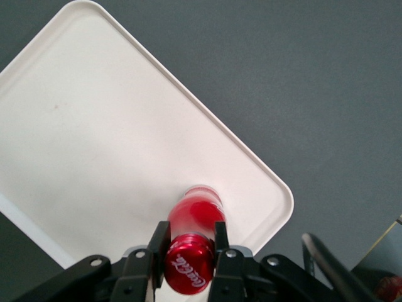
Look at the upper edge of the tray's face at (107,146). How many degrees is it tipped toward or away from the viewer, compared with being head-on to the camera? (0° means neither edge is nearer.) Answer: 0°.
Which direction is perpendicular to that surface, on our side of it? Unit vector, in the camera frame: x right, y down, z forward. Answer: x=0.04, y=0.02, z=-1.00
